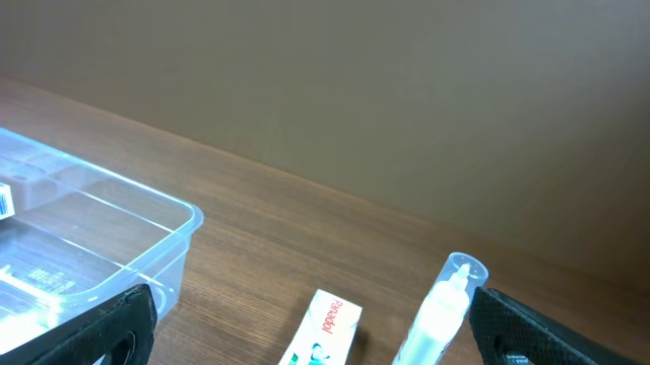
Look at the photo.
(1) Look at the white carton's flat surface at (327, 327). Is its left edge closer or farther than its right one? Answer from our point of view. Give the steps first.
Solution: Normal (right, down, forward): [0.26, -0.90, -0.36]
Result: closer
